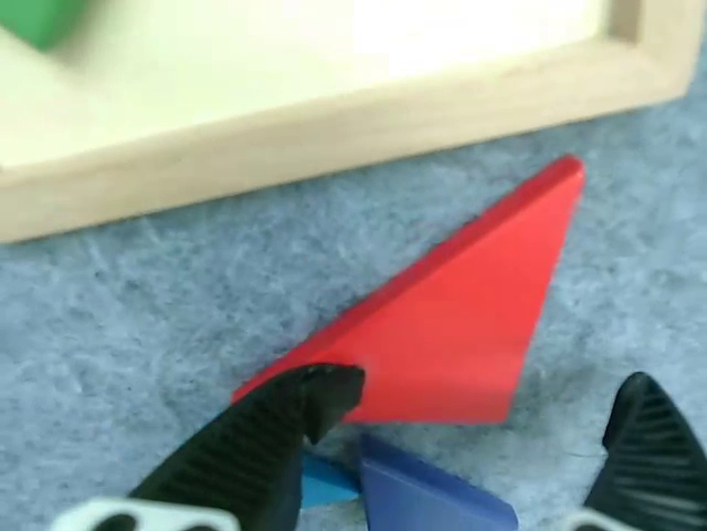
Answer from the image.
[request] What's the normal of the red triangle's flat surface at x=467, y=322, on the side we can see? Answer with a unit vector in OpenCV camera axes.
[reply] (0.05, 0.61, -0.79)
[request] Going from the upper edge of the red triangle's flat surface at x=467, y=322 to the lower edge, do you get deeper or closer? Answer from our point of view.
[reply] Deeper
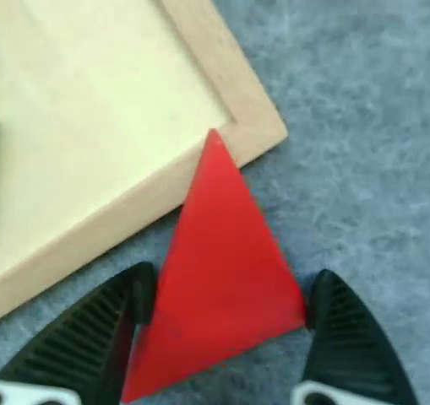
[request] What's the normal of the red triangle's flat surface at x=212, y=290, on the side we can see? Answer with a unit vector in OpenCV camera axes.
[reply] (0.10, 0.45, -0.89)
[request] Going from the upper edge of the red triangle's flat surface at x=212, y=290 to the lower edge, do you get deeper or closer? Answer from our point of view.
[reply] Deeper
